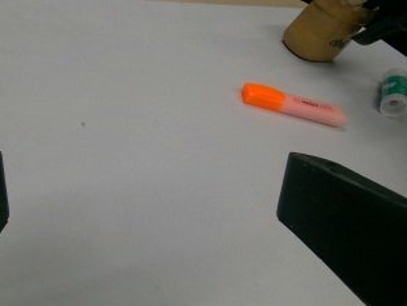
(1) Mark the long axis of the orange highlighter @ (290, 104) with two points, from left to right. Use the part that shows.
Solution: (241, 90) and (347, 120)
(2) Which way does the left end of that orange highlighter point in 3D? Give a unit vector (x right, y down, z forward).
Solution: x=-0.91, y=-0.24, z=-0.33
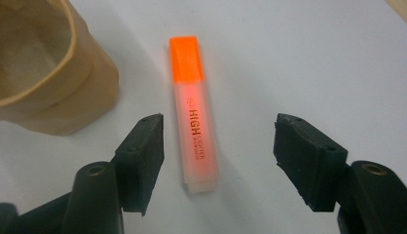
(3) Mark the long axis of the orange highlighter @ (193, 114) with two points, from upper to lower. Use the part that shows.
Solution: (181, 36) and (204, 191)
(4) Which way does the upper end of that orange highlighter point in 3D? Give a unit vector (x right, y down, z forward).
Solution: x=-0.15, y=-0.97, z=0.20
